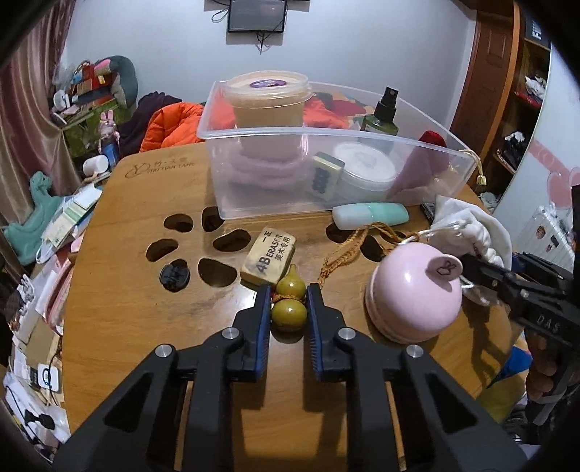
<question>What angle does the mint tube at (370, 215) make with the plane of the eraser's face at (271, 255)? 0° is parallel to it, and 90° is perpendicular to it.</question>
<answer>0 degrees</answer>
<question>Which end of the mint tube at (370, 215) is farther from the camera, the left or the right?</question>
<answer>the right end</answer>
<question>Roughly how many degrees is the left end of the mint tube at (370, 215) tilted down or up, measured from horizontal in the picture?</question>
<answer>3 degrees down</answer>
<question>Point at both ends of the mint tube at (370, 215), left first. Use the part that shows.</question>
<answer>(332, 217) and (408, 213)</answer>
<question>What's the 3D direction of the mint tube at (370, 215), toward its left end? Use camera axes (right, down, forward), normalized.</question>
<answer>(-0.97, 0.08, -0.22)</answer>
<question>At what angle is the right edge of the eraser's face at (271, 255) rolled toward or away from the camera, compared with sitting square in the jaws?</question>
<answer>6 degrees away from the camera</answer>
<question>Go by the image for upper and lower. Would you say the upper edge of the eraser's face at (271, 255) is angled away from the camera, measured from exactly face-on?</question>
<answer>yes</answer>
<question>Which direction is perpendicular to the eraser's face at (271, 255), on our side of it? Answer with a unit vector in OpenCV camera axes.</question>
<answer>(0.12, -0.63, -0.77)</answer>
